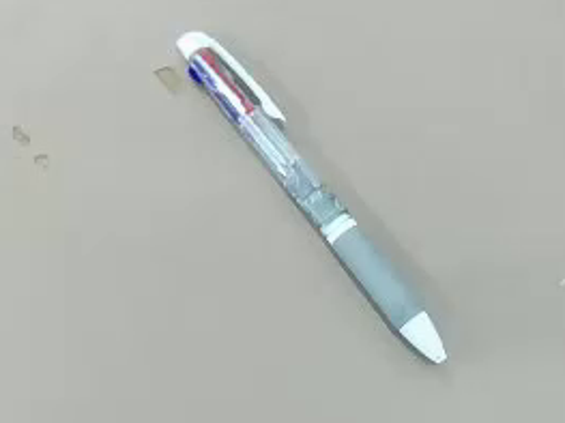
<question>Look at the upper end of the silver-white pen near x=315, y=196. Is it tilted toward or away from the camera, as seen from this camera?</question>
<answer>away</answer>
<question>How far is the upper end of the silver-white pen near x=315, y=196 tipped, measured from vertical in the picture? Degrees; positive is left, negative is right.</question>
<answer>37</answer>
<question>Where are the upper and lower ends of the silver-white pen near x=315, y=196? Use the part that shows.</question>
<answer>x=186, y=32 and x=437, y=365</answer>
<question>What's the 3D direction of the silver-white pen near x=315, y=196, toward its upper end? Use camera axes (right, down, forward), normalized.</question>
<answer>x=-0.56, y=-0.77, z=0.30</answer>
